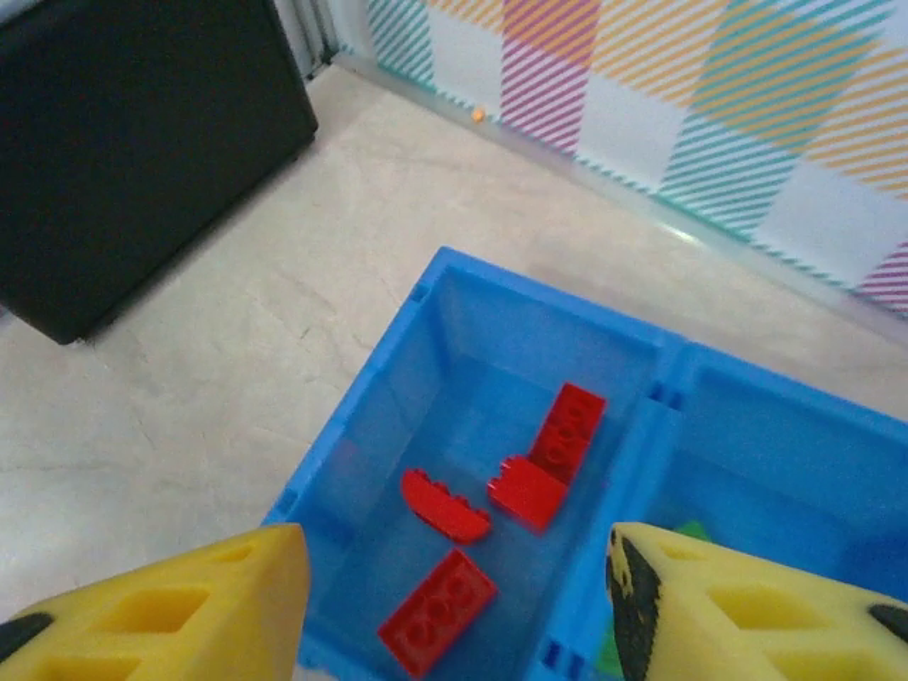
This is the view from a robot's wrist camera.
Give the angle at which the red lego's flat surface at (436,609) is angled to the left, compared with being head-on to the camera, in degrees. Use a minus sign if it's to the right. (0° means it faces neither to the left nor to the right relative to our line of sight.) 9
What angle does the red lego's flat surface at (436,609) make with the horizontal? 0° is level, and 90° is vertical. 4°
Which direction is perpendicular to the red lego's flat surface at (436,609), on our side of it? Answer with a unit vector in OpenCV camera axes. x=-0.13, y=-0.49, z=-0.86
